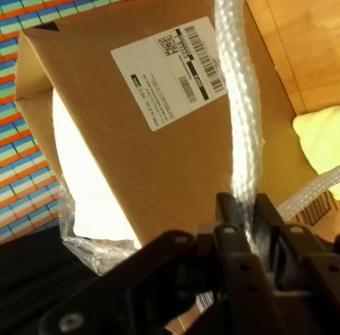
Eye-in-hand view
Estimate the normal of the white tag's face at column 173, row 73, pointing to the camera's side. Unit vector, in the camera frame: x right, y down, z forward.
(0.47, -0.14, -0.87)

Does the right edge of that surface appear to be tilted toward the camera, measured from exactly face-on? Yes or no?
no

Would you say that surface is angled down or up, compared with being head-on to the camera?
up

